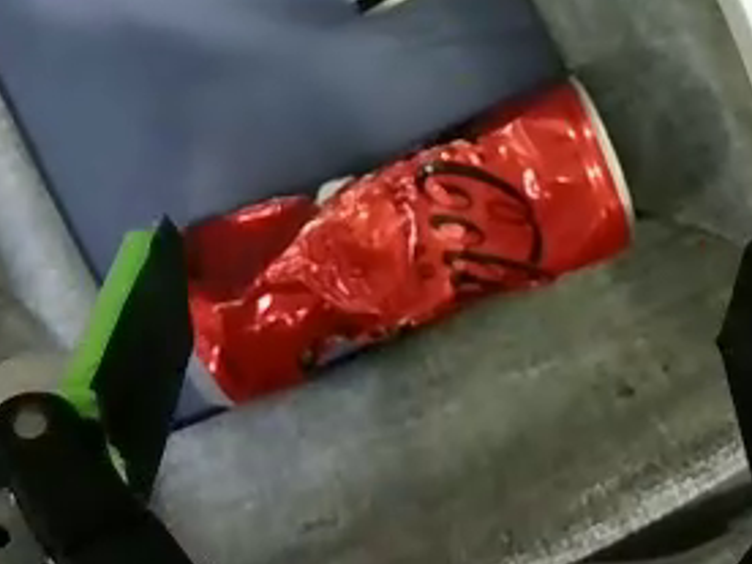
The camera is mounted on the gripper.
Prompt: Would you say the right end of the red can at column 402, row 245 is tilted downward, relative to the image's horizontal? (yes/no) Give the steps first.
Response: Ends: right column 618, row 157; left column 183, row 326
Result: no

